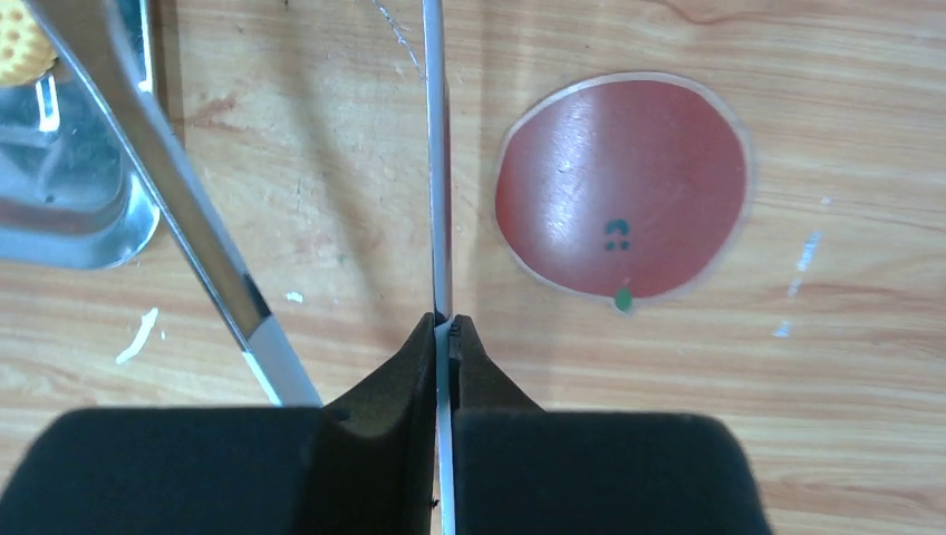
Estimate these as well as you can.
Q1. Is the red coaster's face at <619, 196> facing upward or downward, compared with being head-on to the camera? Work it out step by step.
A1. Normal (right, down, forward): [-0.03, 0.37, -0.93]
Result: downward

